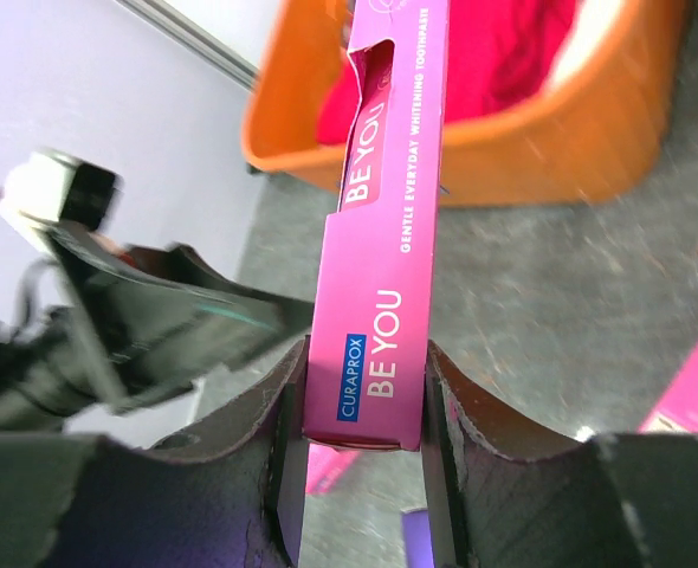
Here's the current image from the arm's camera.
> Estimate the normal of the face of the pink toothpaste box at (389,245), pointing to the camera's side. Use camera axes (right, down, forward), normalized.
(-0.20, -0.28, -0.94)
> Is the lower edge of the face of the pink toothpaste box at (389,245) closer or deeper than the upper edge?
Closer
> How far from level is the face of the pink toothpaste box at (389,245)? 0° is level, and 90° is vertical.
32 deg
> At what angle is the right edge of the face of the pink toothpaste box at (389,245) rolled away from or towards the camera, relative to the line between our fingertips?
Towards by 9 deg
